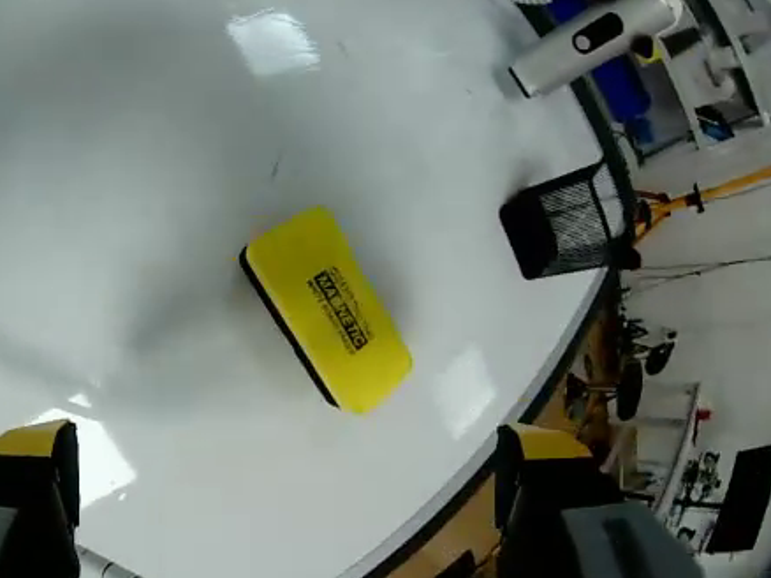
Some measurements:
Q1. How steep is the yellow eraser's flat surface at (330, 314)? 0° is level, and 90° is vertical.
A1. 2 degrees

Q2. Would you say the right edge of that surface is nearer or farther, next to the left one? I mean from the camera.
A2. Farther

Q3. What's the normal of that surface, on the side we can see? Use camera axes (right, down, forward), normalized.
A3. [0.53, -0.10, -0.85]

